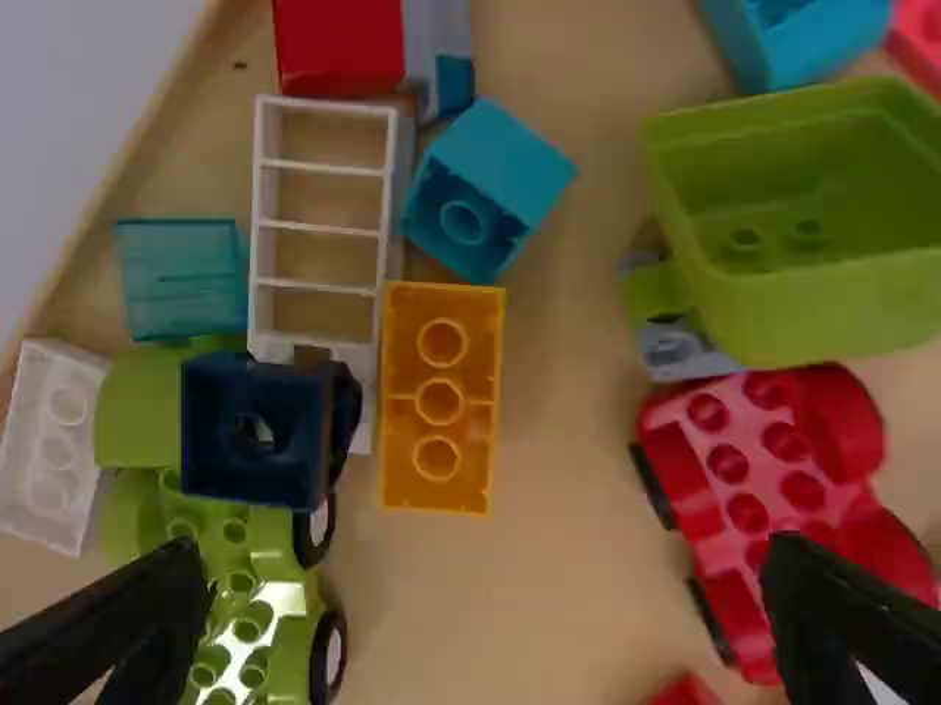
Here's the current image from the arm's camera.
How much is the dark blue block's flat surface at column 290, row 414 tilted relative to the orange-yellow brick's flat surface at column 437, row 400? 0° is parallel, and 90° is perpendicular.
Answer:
2 degrees.
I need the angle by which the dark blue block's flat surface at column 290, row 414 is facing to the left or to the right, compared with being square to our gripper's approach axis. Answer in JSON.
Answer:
{"direction": "left", "degrees": 7}
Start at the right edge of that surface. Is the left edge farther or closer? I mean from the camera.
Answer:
Farther.
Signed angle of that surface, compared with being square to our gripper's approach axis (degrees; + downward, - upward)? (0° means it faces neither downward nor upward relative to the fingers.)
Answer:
-15
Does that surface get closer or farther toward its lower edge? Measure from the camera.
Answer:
Farther.
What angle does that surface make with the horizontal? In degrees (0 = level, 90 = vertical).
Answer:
3 degrees.
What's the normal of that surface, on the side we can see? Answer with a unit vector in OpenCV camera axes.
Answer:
x=-0.14, y=0.19, z=-0.97
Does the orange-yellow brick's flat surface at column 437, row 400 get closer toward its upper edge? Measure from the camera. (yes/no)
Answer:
Yes.
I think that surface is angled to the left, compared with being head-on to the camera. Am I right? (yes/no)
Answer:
Yes.
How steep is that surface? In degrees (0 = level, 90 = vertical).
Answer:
2 degrees.
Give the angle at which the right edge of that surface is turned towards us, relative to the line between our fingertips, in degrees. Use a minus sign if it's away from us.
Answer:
5
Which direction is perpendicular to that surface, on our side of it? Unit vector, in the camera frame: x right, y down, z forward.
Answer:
x=-0.12, y=0.16, z=-0.98
